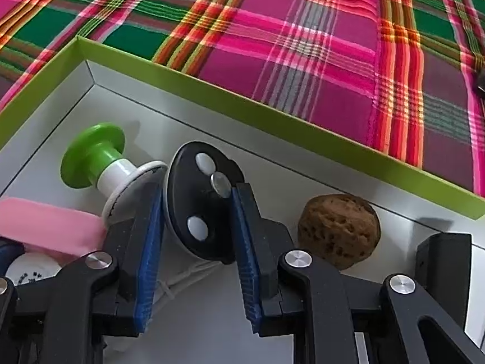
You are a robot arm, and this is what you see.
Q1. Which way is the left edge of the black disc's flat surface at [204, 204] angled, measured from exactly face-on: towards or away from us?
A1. Towards us.

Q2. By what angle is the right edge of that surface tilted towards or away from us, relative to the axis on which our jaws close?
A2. Away from us by 30 deg.

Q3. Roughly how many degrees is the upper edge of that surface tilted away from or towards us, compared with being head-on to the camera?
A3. Away from us by 15 deg.

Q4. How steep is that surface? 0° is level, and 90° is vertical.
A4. 34 deg.

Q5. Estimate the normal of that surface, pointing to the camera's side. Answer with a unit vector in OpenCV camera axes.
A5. [0.61, -0.28, -0.74]

